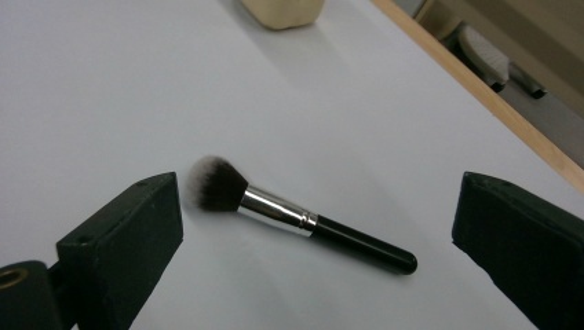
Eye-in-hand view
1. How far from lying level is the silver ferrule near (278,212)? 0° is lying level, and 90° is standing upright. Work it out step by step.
Ends: right (315,226); left (242,198)
Axis, left to right (right, down, forward): [0.92, 0.38, 0.09]
Up: [0.29, -0.52, -0.80]
Result: 0°
